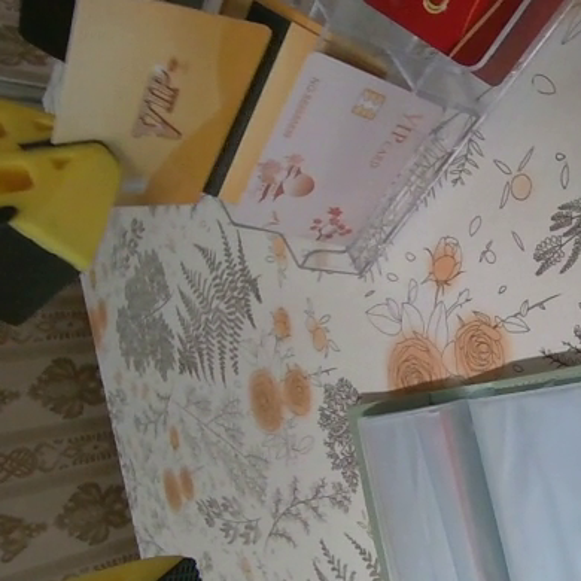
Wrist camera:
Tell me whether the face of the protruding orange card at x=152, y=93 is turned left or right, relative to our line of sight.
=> right
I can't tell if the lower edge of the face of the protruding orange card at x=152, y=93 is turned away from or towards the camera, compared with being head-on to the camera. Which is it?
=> away from the camera
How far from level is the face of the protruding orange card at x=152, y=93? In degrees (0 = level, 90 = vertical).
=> 86 degrees
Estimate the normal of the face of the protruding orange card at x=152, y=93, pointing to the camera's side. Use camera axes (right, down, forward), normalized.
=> (0.43, 0.73, -0.53)
